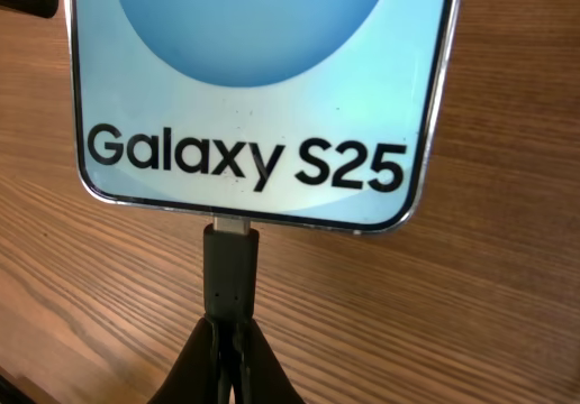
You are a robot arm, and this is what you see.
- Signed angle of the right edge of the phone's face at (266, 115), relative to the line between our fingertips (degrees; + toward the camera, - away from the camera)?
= 12
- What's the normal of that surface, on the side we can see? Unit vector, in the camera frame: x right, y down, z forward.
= x=-0.05, y=0.25, z=-0.97
